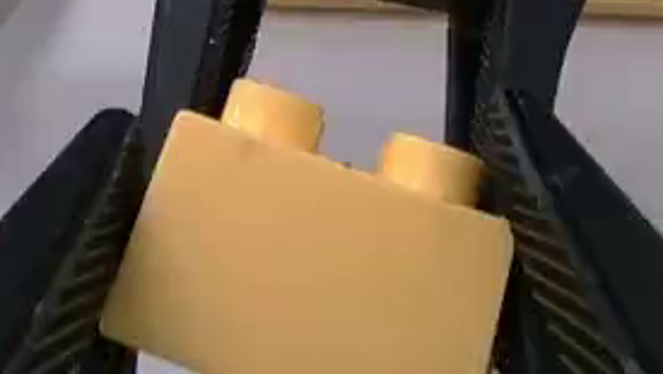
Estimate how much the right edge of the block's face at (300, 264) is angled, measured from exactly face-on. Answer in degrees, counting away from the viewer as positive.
-3
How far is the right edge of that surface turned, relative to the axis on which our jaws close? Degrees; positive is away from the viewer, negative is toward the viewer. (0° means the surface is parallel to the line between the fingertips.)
-1
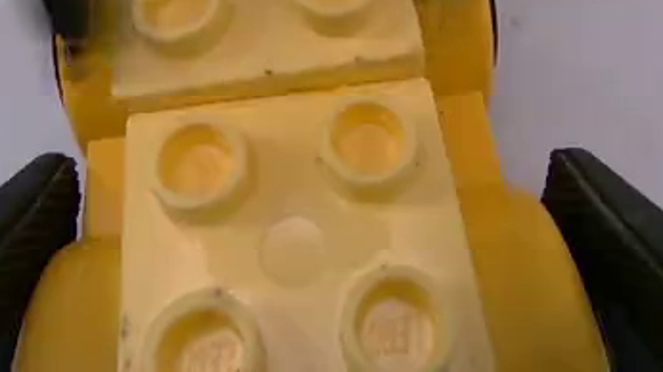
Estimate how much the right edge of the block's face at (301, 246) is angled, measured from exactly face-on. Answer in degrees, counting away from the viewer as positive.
-3
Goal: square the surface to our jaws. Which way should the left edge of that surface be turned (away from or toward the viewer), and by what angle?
Turn it toward the viewer by 1 degree
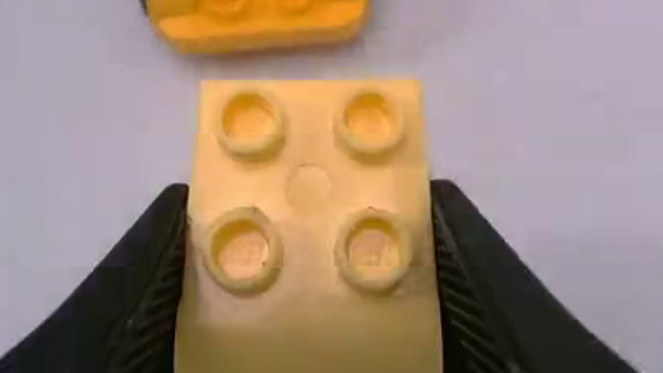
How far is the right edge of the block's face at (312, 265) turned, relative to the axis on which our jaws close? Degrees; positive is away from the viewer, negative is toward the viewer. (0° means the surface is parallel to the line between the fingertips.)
0
